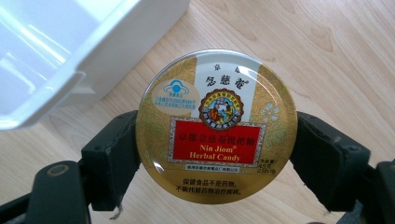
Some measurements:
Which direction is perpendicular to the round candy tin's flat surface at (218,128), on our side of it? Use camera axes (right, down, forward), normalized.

x=0.06, y=0.25, z=-0.97

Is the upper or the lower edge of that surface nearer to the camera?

the upper edge

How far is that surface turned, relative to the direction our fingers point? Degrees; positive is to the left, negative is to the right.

-3

